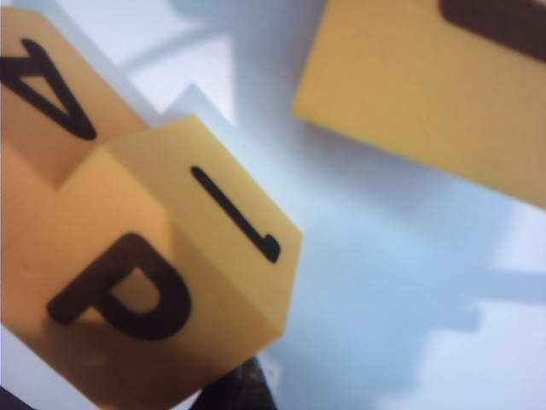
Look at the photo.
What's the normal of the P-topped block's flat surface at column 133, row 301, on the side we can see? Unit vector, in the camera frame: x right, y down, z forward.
[-0.10, 0.30, -0.95]

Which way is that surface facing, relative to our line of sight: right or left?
Left

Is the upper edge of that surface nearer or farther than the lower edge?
Nearer

